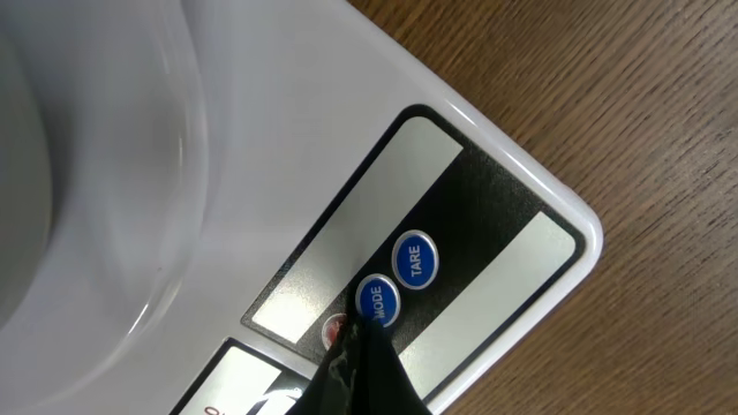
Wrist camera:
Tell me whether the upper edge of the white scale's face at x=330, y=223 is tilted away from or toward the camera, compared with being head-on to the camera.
toward
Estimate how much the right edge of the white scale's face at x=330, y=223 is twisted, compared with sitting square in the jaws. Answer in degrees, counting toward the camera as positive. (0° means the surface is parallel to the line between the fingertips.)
-1
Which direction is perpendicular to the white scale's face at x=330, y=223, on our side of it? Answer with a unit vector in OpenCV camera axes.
x=0.01, y=0.32, z=-0.95
